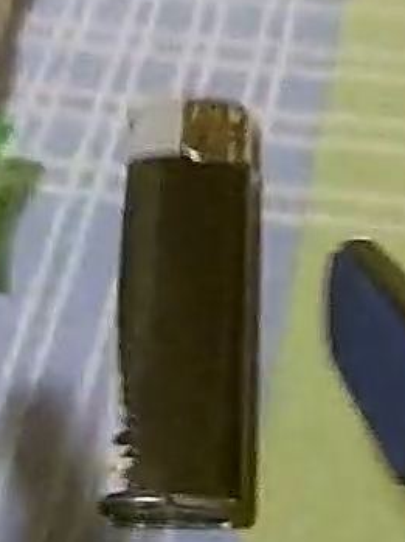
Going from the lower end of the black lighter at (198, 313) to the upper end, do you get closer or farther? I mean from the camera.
Farther.

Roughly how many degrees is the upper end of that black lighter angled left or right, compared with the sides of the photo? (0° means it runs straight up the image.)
0°.

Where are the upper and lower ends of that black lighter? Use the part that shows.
(198, 100) and (196, 525)

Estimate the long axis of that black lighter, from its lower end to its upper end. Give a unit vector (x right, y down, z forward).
(0.00, -0.89, 0.46)

